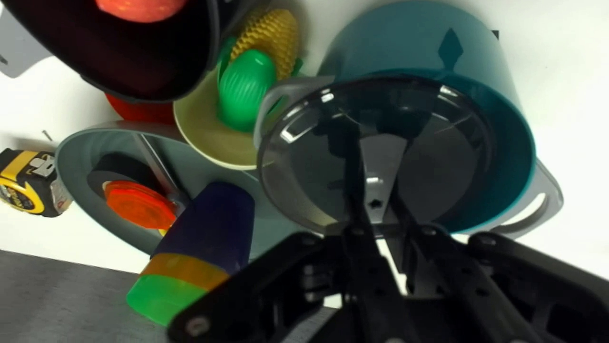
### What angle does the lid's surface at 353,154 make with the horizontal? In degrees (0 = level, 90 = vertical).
12 degrees

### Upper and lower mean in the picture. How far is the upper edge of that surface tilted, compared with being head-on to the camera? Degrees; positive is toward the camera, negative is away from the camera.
38

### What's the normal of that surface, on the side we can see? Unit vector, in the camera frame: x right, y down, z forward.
(-0.05, 0.65, -0.76)

